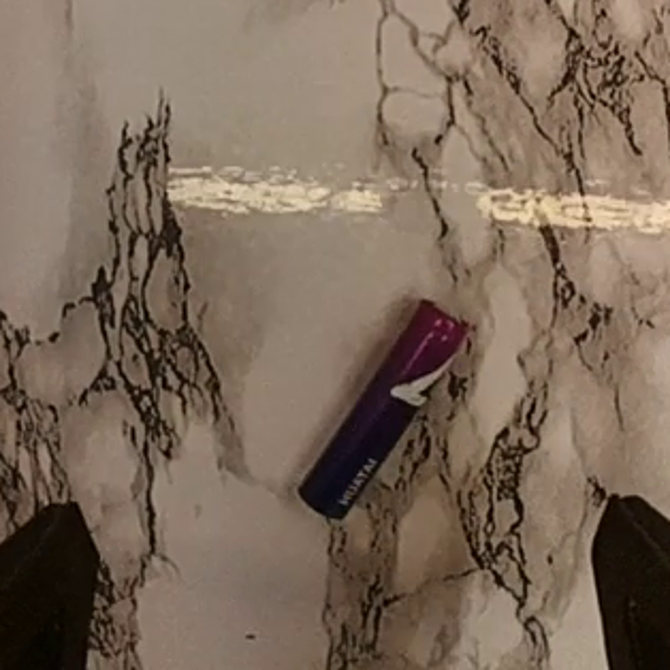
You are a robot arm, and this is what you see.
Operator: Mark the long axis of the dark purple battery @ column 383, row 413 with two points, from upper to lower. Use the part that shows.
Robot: column 447, row 313 and column 316, row 510
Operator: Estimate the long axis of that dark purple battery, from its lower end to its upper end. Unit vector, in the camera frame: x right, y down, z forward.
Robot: x=0.52, y=-0.83, z=-0.18
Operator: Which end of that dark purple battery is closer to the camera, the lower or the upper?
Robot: The upper end.
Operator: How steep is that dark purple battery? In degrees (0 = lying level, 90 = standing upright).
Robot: 0 degrees.
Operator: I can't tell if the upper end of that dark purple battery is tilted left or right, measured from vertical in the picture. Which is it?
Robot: Right.
